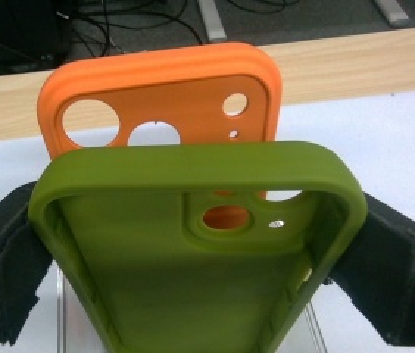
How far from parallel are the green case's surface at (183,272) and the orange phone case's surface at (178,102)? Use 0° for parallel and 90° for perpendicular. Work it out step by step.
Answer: Normal (right, down, forward): (0.10, 0.64, -0.76)
Other normal: (0.18, 0.61, -0.77)
Result: 5 degrees.
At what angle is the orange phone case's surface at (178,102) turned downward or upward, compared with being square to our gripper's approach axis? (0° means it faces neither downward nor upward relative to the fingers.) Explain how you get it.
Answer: Normal (right, down, forward): (0.18, 0.61, -0.77)
Fingers: (-0.15, -0.30, 0.94)
Result: 20 degrees down.
